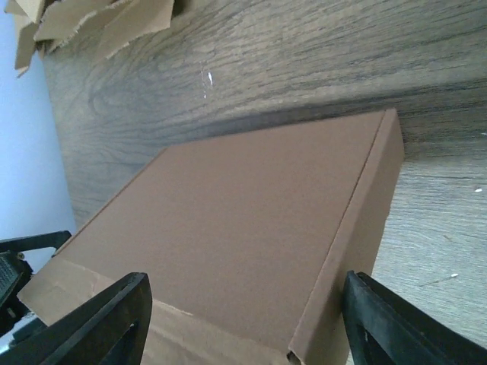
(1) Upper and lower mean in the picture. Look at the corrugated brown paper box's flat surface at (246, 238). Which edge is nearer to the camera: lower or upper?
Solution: lower
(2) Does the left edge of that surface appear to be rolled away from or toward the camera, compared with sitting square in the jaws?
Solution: away
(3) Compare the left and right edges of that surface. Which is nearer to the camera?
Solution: right
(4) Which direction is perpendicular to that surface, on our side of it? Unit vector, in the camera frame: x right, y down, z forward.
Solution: [-0.43, -0.78, -0.46]
